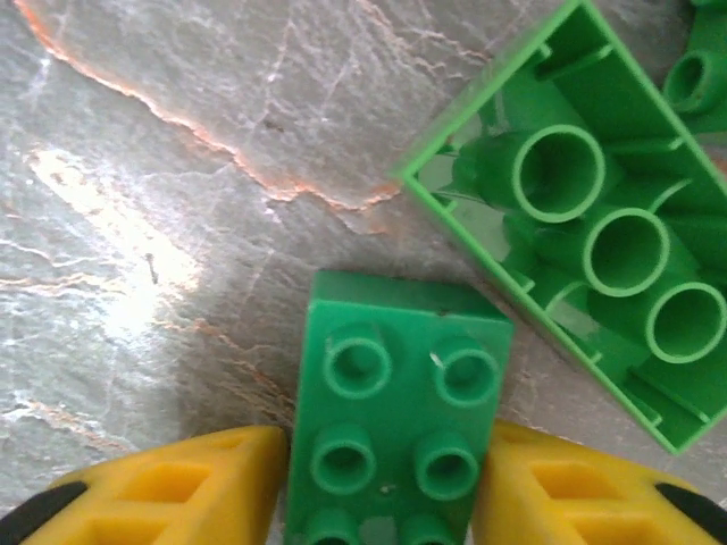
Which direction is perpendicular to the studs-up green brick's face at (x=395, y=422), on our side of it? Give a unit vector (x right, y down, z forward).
x=0.06, y=0.25, z=-0.97
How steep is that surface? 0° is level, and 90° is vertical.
1 deg
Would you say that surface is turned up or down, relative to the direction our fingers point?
up
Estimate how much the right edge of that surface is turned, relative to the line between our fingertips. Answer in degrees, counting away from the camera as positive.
4
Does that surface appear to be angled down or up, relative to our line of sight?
down
